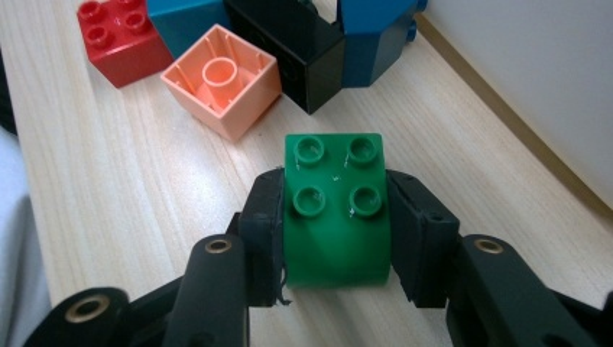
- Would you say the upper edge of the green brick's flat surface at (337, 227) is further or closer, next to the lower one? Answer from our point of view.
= further
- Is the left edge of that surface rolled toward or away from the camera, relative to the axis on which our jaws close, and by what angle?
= away by 4°
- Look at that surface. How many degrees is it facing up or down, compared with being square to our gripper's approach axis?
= up by 39°
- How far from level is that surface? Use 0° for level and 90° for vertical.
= 1°
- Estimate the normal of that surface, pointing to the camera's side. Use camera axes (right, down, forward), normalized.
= (-0.07, -0.35, -0.93)
